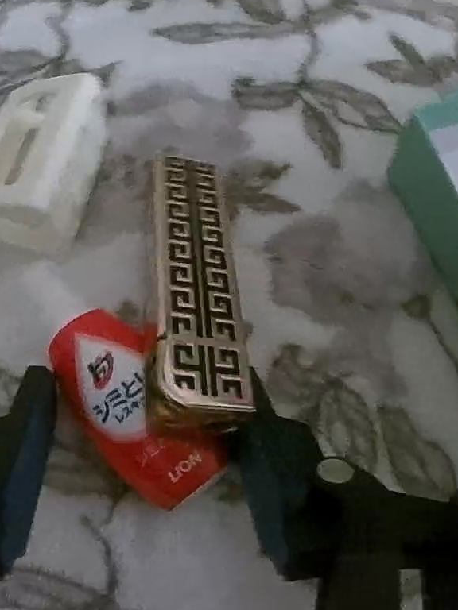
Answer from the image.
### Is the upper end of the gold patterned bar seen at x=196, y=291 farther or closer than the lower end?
Farther.

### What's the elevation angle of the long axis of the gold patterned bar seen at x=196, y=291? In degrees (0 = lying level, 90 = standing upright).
12°.

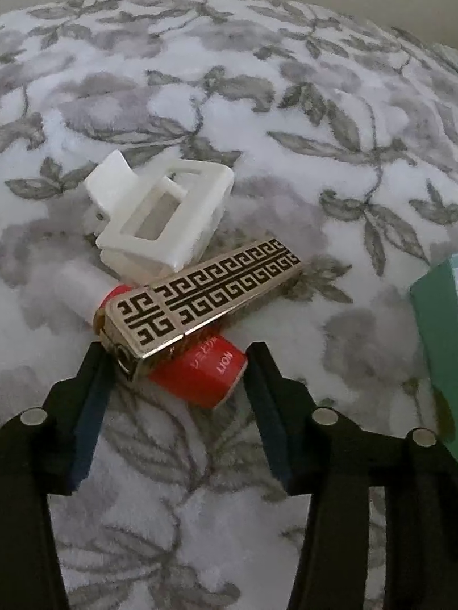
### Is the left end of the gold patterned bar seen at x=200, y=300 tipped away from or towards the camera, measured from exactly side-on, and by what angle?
Towards by 39°.

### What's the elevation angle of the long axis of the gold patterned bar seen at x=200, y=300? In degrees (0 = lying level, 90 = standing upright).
21°.

